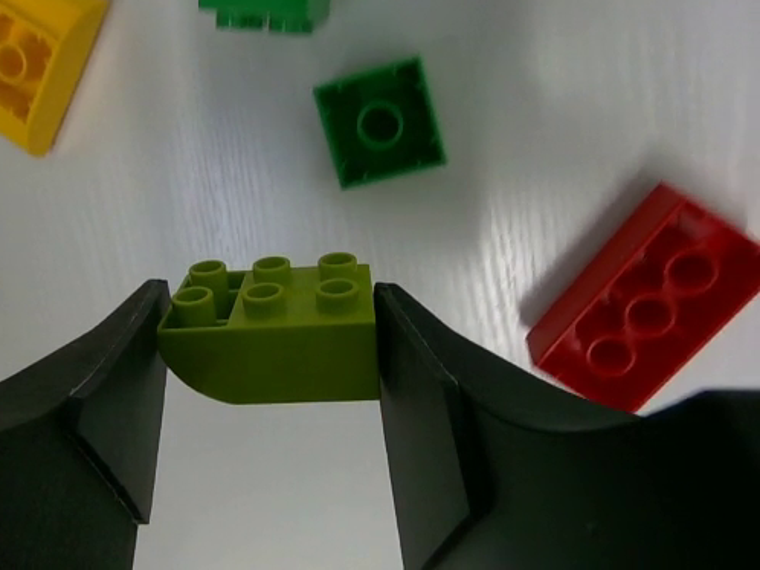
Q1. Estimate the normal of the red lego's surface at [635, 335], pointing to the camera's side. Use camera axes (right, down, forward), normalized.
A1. [-0.12, 0.34, -0.93]

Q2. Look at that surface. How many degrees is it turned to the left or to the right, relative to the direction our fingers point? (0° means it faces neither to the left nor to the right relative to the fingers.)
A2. 20° left

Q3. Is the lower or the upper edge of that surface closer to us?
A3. Upper

